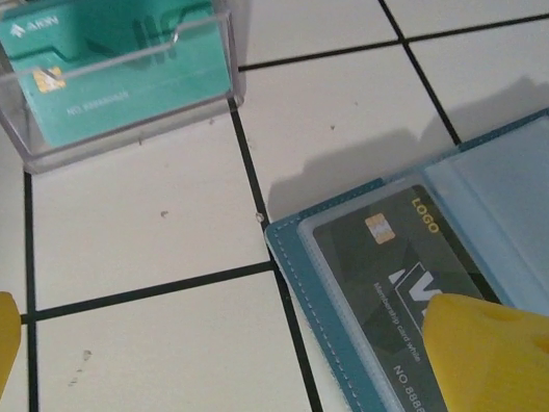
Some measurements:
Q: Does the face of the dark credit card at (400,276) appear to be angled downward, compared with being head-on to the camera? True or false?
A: false
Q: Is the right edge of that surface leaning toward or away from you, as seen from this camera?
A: away
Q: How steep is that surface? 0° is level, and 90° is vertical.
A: 1°
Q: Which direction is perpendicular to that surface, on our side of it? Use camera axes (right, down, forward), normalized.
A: (0.14, -0.34, -0.93)
